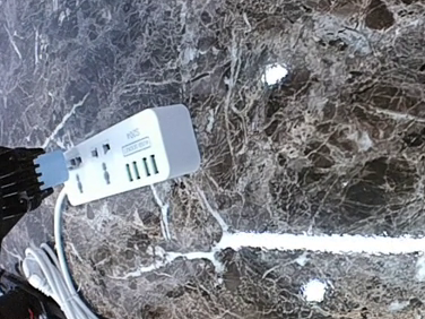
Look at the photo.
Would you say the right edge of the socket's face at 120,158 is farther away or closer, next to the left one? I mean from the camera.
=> Closer.
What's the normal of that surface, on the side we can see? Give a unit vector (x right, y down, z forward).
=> (-0.65, 0.19, -0.74)
